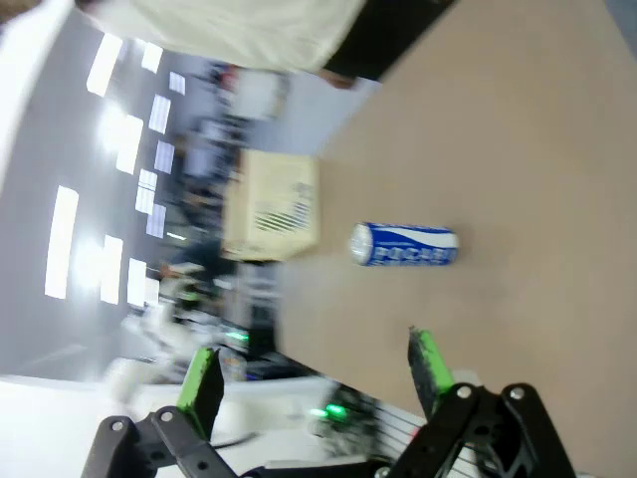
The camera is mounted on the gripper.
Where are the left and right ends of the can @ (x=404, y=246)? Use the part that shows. (x=349, y=244) and (x=458, y=247)
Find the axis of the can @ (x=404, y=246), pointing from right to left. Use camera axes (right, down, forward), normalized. (-0.95, -0.03, -0.30)
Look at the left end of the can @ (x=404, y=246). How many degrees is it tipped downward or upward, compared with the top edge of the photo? upward by 2°
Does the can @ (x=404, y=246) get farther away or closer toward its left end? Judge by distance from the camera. closer
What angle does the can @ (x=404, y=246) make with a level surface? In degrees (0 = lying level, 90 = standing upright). 86°
